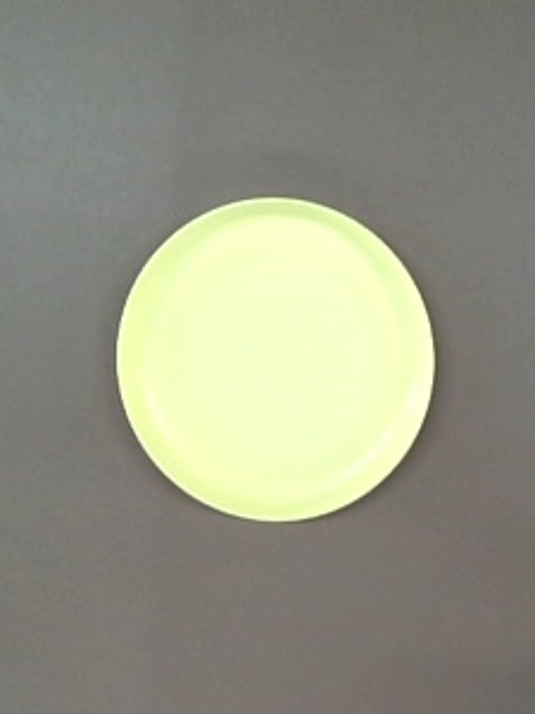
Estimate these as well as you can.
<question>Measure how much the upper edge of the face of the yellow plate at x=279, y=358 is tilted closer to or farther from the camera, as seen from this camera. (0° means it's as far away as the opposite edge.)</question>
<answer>3 degrees closer</answer>
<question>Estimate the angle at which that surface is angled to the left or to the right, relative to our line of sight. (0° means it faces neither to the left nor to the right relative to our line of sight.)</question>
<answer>3 degrees left</answer>
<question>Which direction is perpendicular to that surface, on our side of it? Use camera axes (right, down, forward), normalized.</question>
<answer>x=-0.06, y=0.05, z=-1.00</answer>
